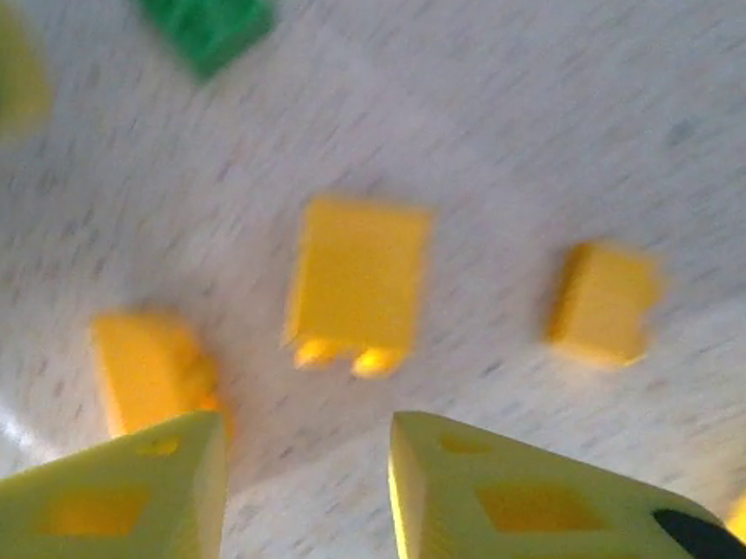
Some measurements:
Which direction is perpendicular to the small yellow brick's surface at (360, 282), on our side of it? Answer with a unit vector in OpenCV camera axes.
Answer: [0.10, 0.01, -1.00]
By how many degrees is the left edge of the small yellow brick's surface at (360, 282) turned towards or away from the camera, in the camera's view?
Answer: Towards by 4°.
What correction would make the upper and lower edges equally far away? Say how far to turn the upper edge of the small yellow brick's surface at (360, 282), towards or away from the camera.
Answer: Turn it away from the camera by 1°.
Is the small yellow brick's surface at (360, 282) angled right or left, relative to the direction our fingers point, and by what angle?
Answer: 0°.
